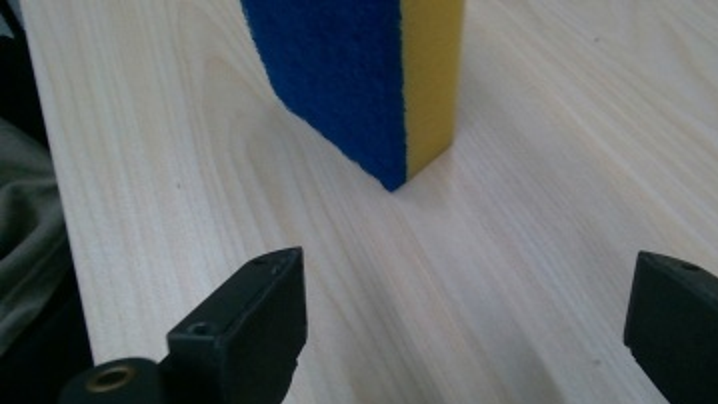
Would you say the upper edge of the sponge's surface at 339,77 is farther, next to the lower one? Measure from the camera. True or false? False
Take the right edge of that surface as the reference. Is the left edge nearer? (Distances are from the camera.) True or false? False
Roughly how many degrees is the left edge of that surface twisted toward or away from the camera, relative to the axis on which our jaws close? 41° away
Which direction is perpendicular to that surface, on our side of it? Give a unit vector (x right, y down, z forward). [-0.71, 0.62, -0.34]
